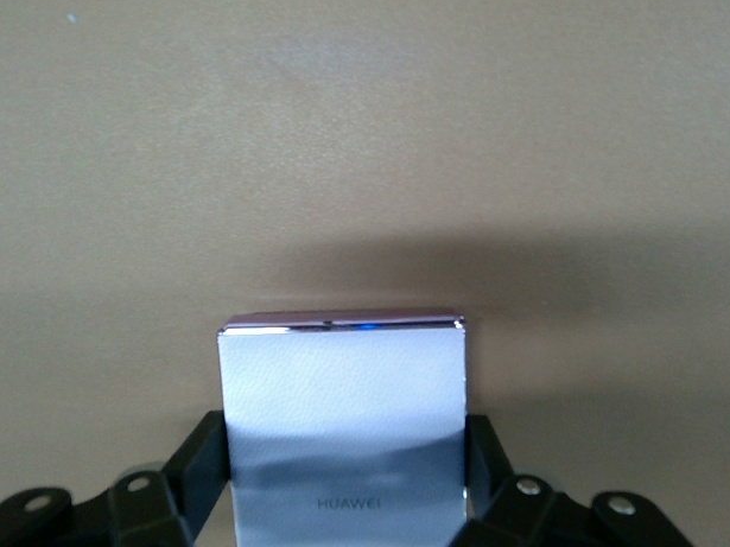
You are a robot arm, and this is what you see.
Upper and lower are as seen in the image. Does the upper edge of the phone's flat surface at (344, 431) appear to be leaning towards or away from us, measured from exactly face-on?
Towards us
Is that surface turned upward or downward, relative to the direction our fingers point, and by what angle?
0 degrees
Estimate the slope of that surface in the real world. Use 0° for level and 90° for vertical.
3 degrees
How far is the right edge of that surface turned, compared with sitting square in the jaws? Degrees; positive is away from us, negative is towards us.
0
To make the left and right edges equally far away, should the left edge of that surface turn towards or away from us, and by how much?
Turn it towards us by 4 degrees
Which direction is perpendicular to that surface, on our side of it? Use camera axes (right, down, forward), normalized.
[-0.03, 0.14, -0.99]
